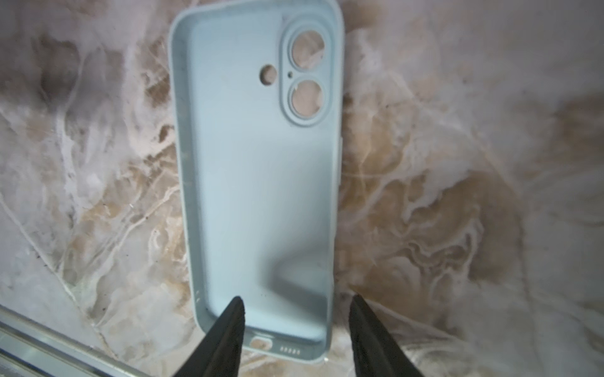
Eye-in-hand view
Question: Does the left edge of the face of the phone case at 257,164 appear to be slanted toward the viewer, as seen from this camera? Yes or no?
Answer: No

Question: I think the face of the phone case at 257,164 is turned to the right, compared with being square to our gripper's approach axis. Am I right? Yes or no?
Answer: No

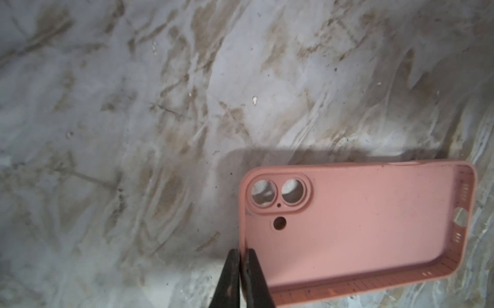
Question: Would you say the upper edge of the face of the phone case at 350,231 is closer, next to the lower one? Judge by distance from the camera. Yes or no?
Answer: Yes

